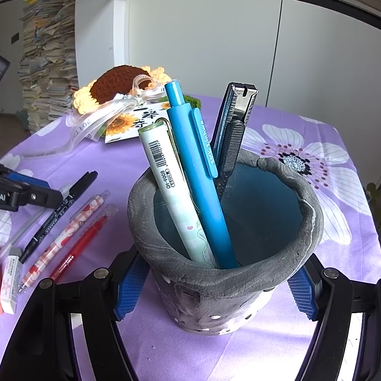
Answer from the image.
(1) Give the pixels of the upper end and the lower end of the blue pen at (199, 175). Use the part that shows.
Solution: (174, 80) and (227, 270)
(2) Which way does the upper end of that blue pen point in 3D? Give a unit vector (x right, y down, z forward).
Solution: x=-0.28, y=-0.92, z=-0.28
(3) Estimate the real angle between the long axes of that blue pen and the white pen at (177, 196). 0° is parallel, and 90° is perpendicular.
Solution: 2 degrees
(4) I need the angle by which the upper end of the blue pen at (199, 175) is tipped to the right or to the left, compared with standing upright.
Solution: 19 degrees left
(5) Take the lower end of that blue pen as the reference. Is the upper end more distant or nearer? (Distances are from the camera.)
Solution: nearer
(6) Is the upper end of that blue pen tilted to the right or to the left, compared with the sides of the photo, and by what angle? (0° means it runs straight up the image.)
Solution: 16 degrees left
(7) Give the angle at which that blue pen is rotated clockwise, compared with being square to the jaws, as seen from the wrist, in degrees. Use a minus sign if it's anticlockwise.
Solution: -14
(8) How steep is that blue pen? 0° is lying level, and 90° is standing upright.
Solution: 60 degrees
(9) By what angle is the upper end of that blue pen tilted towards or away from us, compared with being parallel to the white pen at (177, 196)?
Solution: 1 degree away
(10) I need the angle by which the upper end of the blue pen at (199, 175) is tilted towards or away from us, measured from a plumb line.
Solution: 25 degrees away
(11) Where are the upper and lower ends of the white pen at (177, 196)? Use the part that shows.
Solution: (151, 120) and (206, 270)
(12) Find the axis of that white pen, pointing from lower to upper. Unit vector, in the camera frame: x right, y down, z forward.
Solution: x=-0.31, y=-0.90, z=-0.30
